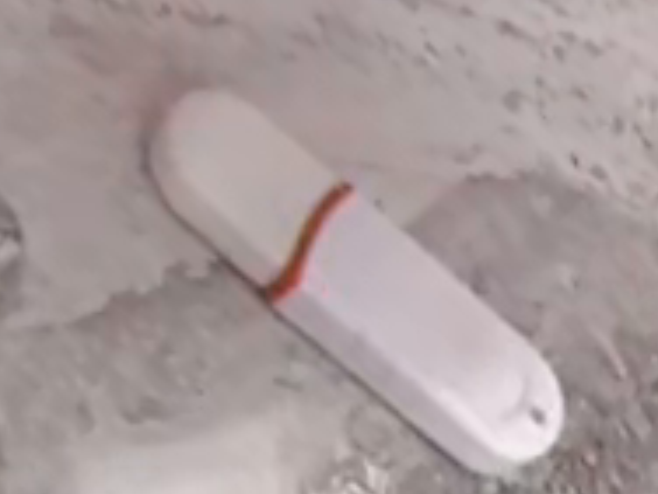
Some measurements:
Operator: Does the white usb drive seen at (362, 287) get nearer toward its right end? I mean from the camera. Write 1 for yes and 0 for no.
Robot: 0
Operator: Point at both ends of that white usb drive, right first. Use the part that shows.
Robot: (547, 450) and (165, 114)
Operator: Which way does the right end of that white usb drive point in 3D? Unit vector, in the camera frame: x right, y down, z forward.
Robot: x=0.75, y=0.64, z=0.12
